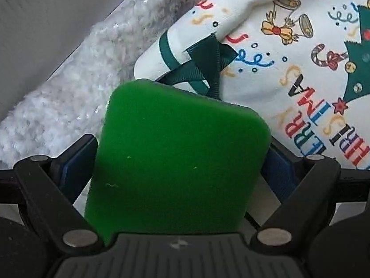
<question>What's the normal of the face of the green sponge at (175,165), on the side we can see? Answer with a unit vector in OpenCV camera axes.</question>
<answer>x=-0.05, y=0.23, z=-0.97</answer>
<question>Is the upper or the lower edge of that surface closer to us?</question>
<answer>the upper edge</answer>
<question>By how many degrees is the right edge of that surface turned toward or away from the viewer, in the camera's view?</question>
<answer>5 degrees toward the viewer</answer>
